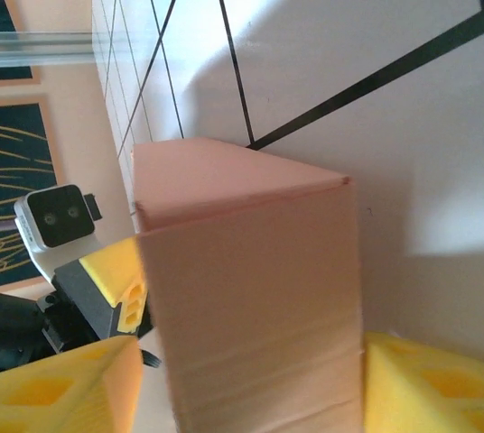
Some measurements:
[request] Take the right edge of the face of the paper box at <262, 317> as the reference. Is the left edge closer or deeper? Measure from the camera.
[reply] Closer
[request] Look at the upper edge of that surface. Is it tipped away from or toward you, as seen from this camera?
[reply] Toward
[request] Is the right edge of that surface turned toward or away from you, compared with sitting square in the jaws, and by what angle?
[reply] Away by 17 deg
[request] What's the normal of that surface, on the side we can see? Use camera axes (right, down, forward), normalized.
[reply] [0.30, 0.23, -0.93]
